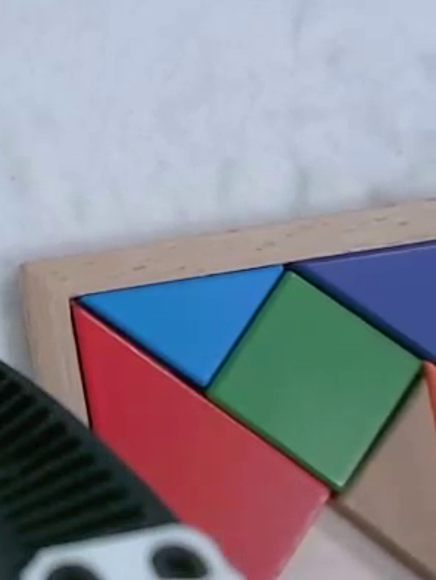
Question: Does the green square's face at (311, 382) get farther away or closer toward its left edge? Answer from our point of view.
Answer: closer

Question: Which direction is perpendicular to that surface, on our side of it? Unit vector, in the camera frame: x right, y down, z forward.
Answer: [0.31, -0.08, -0.95]

